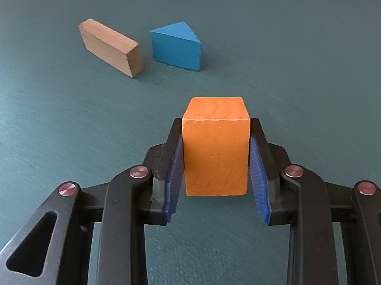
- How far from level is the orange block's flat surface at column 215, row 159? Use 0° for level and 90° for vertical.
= 50°
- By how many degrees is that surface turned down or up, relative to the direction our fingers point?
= Up by 9°
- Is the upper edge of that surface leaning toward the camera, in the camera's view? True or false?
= True
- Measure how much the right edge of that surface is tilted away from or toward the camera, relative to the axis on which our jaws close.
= Toward by 1°
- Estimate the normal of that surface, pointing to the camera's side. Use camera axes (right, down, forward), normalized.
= x=-0.12, y=0.42, z=-0.90
